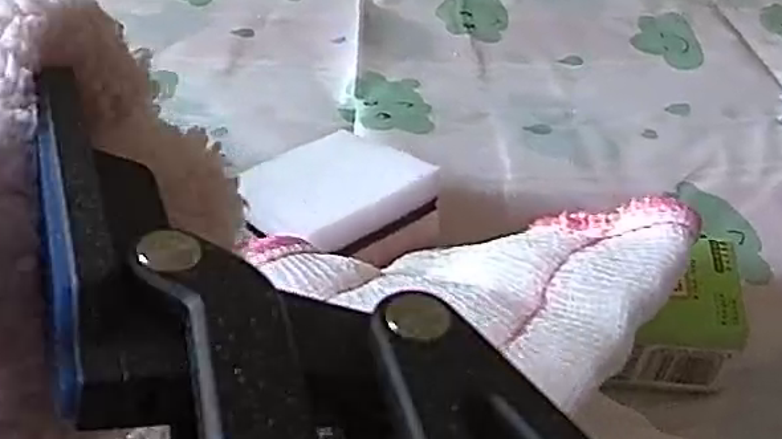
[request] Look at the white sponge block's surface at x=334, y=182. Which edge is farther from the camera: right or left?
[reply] left
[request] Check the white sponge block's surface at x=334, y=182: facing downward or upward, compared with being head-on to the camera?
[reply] up
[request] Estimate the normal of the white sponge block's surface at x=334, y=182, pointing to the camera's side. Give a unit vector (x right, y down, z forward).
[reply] (-0.14, -0.80, -0.59)
